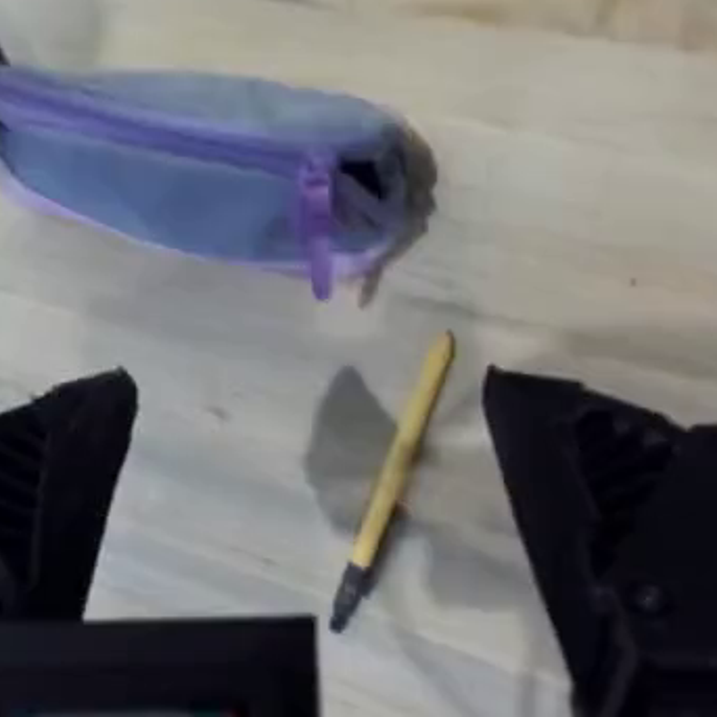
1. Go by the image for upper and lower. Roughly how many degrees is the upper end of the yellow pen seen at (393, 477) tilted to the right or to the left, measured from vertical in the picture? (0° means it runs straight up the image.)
right by 21 degrees
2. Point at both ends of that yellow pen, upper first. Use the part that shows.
(449, 332) and (334, 630)
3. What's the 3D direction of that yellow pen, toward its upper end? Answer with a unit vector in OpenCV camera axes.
(0.36, -0.93, -0.03)
